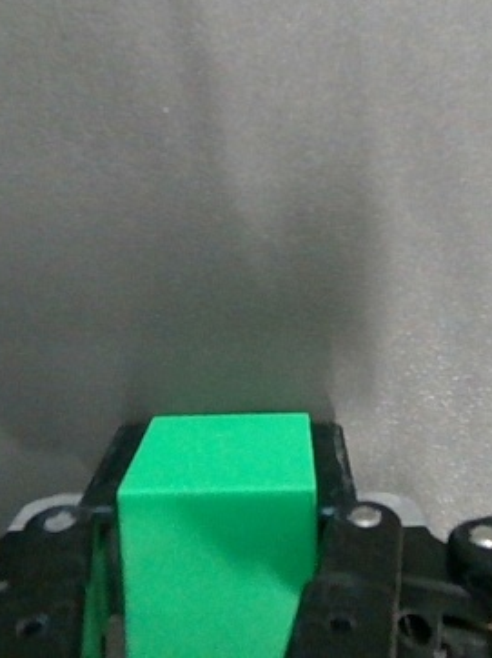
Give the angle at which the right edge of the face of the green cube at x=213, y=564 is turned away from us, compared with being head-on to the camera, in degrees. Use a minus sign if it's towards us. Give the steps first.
Normal (right, down, forward): [-0.01, 0.19, -0.98]
Result: -3
